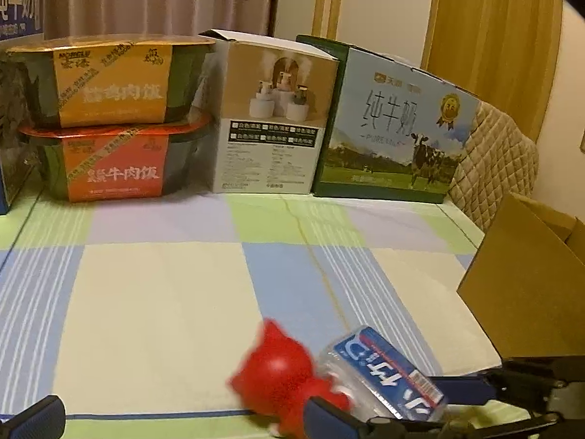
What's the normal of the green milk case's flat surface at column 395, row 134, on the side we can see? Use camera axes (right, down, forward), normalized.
[0.43, 0.52, -0.74]
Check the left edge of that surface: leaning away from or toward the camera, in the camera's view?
Toward.
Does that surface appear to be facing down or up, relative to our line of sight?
Down.
